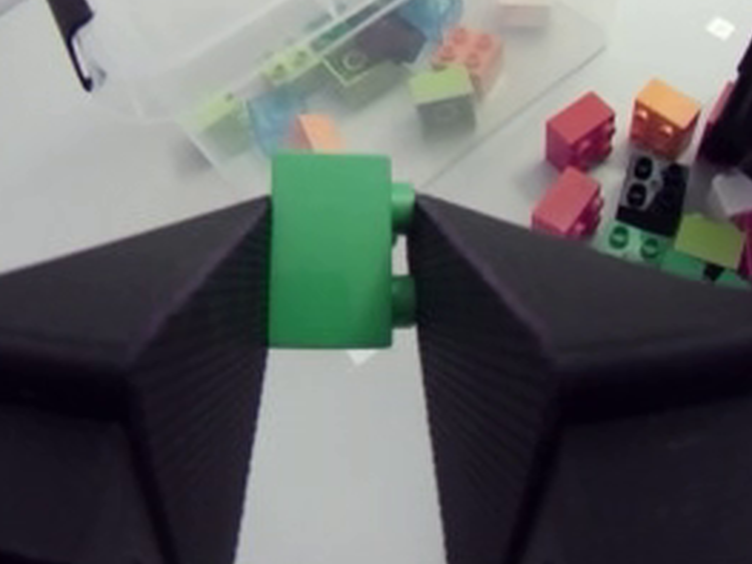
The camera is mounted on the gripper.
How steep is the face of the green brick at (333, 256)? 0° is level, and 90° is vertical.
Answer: 32 degrees.
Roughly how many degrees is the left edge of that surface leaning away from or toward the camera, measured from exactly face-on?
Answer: Toward by 2 degrees.
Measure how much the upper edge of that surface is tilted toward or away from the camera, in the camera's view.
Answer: Toward by 1 degree.
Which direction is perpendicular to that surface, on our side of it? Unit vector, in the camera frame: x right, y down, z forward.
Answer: [0.09, 0.06, -0.99]
